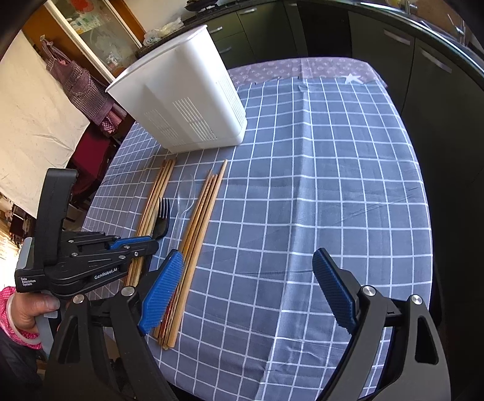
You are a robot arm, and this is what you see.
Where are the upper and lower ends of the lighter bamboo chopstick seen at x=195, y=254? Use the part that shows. x=226, y=160 and x=170, y=347
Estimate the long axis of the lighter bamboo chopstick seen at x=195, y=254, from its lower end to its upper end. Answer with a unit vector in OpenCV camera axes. [0.26, -0.91, 0.33]
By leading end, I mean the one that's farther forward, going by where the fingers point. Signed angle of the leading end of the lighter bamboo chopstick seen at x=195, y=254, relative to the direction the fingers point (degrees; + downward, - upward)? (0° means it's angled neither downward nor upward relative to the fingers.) -56
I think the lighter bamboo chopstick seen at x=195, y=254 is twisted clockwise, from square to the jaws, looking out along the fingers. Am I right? yep
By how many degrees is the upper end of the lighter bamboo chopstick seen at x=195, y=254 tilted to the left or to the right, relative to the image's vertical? right by 17°
